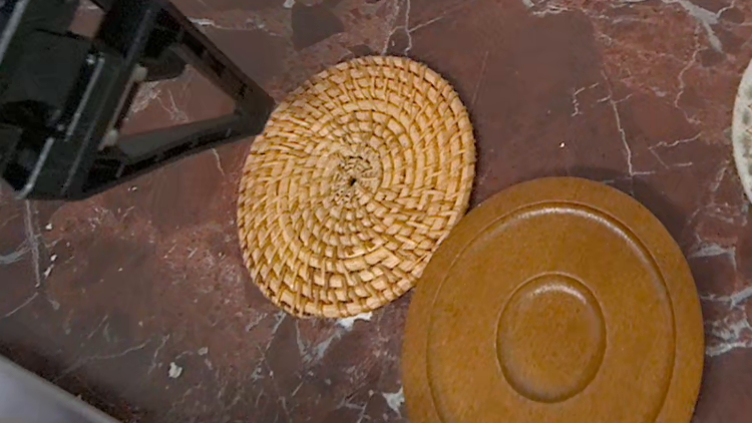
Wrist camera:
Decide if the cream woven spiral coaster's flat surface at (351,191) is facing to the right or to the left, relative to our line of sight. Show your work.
Normal (right, down, forward): [-0.48, -0.25, -0.84]
Result: left
